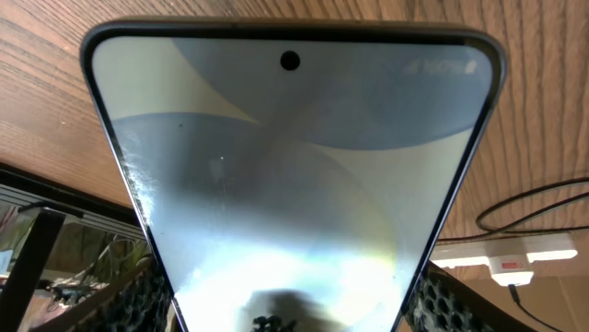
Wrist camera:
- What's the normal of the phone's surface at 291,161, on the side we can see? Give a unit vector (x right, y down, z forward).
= x=-0.04, y=0.50, z=-0.86
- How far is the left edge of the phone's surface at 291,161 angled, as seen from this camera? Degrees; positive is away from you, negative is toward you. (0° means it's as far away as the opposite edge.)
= 4
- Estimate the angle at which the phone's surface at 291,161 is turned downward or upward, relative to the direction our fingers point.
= 4 degrees downward
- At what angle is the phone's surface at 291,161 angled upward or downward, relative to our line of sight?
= 29 degrees downward
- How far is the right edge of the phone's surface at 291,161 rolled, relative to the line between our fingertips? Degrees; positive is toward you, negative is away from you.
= 2
